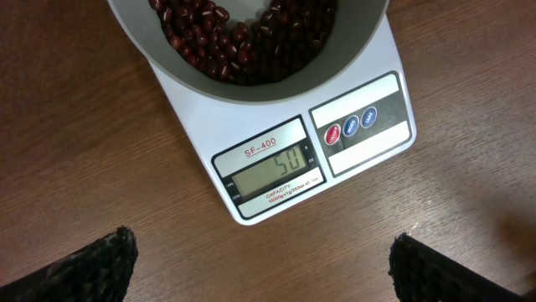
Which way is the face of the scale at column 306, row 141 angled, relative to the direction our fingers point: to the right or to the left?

To the right

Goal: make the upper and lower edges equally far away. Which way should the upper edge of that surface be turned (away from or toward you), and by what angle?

Turn it away from me by 15°

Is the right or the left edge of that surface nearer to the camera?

The left edge

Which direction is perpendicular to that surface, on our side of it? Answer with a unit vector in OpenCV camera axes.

[0.17, 0.28, -0.95]

